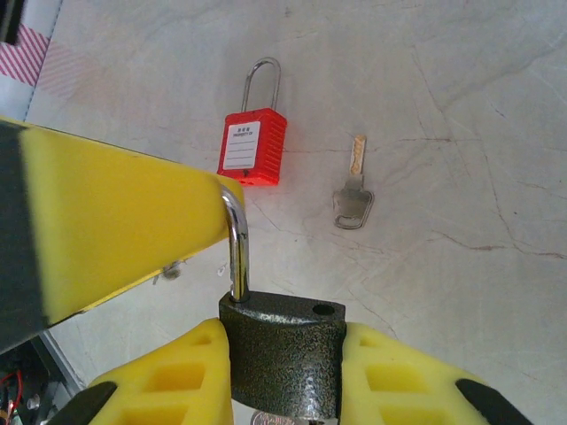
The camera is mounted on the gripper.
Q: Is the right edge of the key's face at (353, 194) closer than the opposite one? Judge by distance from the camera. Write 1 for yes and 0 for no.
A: 1
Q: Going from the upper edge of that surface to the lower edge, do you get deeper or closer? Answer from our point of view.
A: closer
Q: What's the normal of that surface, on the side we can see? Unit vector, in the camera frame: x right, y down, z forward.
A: x=-0.59, y=-0.16, z=-0.79
